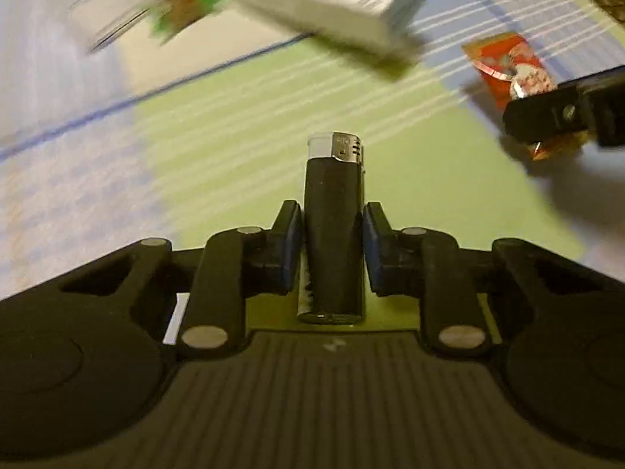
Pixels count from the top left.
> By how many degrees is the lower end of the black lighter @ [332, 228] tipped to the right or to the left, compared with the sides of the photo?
Right by 1 degree.
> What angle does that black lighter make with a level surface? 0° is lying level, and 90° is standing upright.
7 degrees.
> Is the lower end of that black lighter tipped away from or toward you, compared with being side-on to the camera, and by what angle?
Toward by 31 degrees.
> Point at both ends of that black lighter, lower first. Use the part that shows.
[334, 323] and [331, 132]
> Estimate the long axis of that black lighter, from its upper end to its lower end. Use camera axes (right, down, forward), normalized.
[-0.02, 0.88, -0.47]
